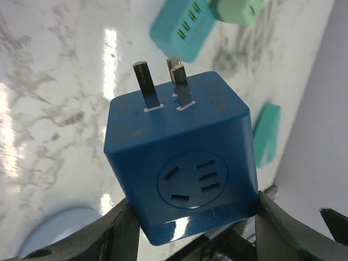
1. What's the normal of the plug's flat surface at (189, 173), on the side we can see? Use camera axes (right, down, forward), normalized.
[0.12, 0.43, -0.89]
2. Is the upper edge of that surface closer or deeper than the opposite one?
closer
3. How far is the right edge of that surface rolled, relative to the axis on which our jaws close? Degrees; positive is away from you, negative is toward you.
12
